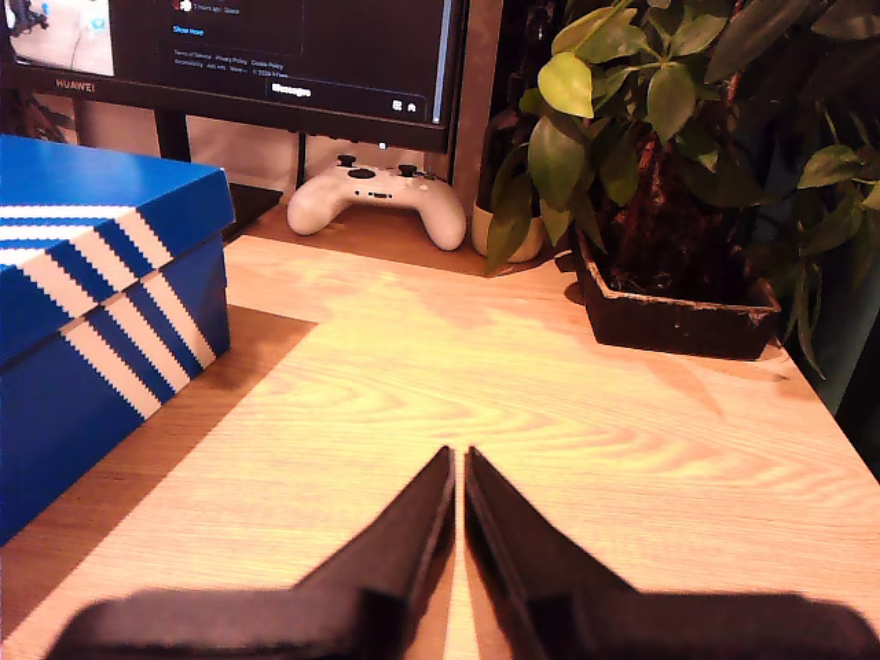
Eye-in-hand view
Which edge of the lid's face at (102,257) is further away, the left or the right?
The right edge.

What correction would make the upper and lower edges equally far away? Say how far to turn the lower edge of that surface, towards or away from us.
Turn it towards us by 10 deg.

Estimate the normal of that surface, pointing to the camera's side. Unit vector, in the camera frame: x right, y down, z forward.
(0.96, 0.16, -0.22)

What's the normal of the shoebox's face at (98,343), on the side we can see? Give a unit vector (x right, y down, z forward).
(0.95, 0.27, -0.16)

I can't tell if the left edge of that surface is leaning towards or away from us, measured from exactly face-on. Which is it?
Towards us.

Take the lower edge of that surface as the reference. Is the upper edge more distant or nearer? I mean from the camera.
Nearer.

